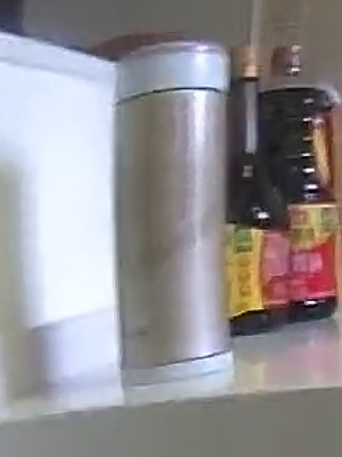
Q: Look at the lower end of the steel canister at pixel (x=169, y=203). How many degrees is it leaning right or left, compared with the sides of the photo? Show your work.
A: Ends: lower (x=177, y=366); upper (x=173, y=41)
Result: right by 1 deg
